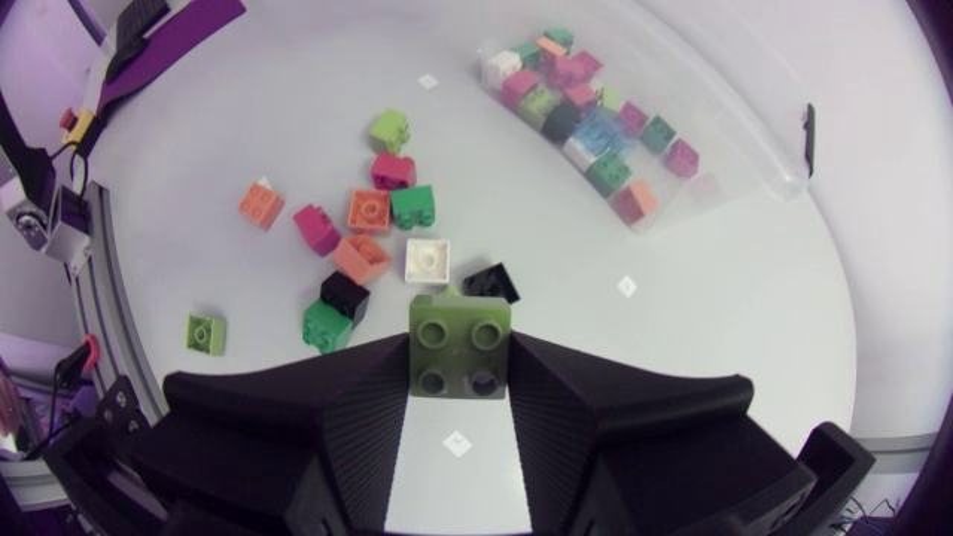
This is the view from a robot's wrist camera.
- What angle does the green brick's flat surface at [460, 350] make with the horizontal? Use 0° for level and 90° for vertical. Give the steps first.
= Normal (right, down, forward): x=0.00, y=0.05, z=-1.00
Up: x=0.11, y=-0.24, z=-0.97
Result: 18°
